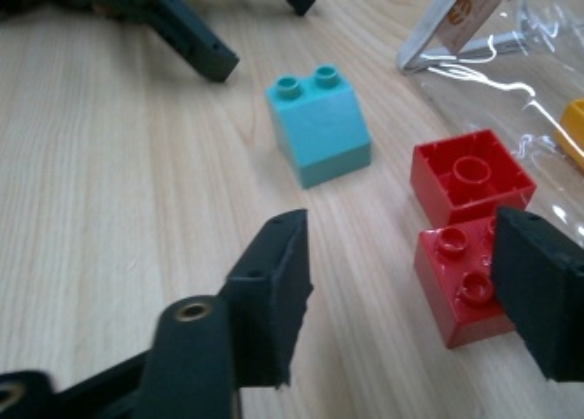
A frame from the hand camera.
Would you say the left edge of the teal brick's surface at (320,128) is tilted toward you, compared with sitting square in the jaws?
Yep
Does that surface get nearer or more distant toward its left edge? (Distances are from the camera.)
Nearer
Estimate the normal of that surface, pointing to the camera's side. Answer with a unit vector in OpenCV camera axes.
(0.11, 0.03, -0.99)
